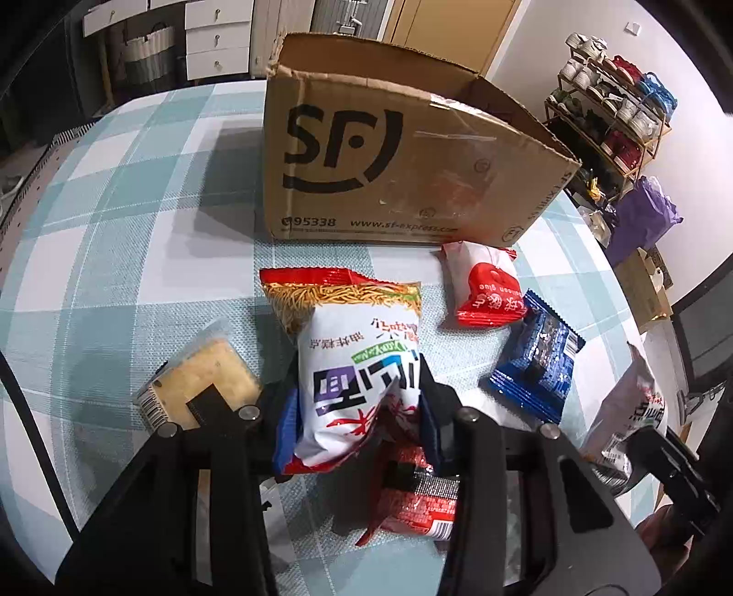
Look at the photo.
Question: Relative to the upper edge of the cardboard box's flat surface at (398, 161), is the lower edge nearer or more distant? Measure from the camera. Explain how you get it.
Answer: Normal (right, down, forward): (0.15, 0.88, -0.46)
Result: More distant.

